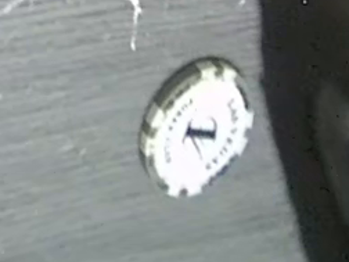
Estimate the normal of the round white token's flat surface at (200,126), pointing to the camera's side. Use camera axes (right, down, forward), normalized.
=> [0.57, 0.59, -0.56]
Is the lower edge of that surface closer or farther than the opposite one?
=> farther
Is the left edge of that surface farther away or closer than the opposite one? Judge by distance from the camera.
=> closer
